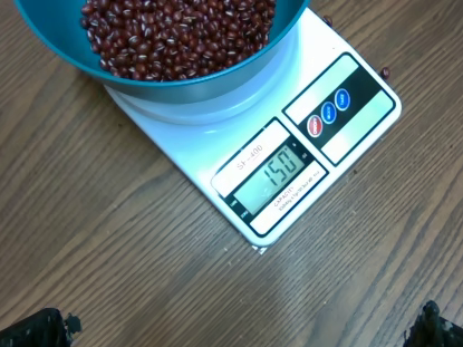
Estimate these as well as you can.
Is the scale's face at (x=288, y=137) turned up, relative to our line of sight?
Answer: yep
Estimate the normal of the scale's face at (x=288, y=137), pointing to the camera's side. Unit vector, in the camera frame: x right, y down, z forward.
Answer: x=0.02, y=-0.16, z=-0.99
